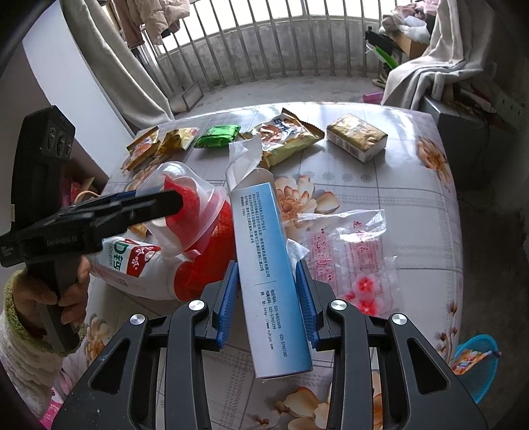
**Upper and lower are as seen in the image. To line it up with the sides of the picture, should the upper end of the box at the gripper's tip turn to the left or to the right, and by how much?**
turn it 9° right

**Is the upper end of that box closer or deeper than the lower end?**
deeper

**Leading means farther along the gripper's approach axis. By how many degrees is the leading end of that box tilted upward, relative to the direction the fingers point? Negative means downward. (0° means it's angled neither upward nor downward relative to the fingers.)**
40

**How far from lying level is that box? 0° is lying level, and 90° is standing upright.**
2°

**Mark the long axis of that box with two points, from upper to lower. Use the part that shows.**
(253, 183) and (283, 376)

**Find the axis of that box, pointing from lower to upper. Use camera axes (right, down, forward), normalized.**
x=-0.13, y=-0.80, z=0.58

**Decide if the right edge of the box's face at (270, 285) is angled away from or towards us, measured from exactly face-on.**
towards

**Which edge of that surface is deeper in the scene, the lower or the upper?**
upper

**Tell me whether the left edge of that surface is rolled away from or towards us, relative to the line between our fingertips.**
away

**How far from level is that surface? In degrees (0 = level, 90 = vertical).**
3°

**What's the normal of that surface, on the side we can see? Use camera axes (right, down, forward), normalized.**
x=-0.20, y=-0.55, z=-0.81

